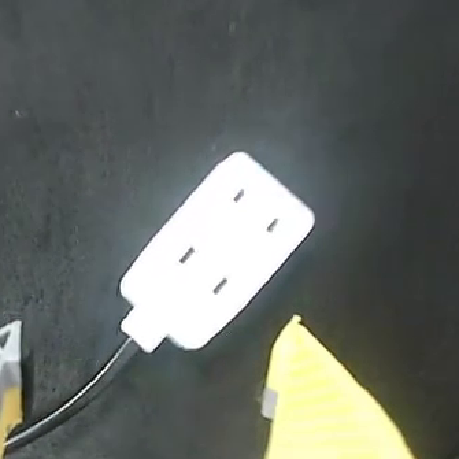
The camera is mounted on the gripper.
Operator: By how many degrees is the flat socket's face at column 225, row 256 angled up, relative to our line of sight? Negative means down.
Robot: 2
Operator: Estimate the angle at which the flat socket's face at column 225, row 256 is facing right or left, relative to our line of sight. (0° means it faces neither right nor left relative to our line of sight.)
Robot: Right by 11 degrees.
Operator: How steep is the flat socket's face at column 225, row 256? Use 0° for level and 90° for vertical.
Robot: 2 degrees.
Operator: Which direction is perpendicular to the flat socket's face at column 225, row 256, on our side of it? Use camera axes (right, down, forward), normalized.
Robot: (0.20, -0.07, -0.98)
